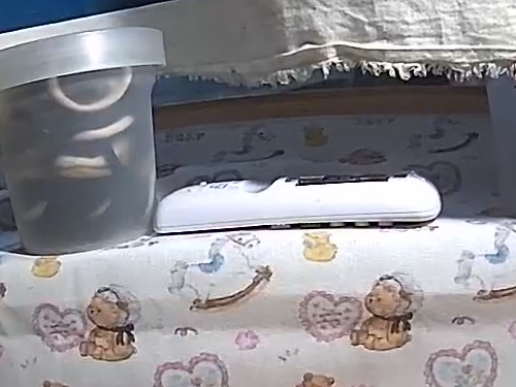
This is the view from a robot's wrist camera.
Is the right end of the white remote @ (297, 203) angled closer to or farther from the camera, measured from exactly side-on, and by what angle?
closer by 12°
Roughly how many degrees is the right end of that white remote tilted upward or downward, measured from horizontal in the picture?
up by 2°
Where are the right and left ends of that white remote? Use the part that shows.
(441, 201) and (153, 212)
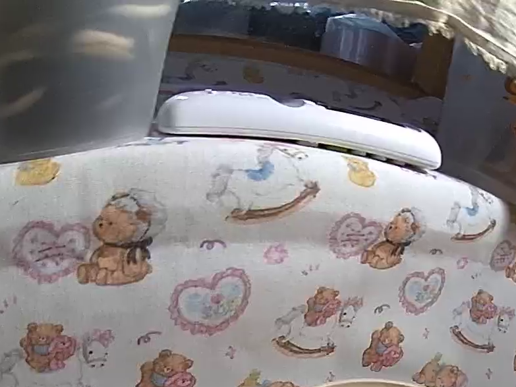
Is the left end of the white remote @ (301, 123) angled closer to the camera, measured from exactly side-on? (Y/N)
Y
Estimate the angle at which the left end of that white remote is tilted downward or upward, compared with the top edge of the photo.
up by 10°
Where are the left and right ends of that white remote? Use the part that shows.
(155, 111) and (442, 160)
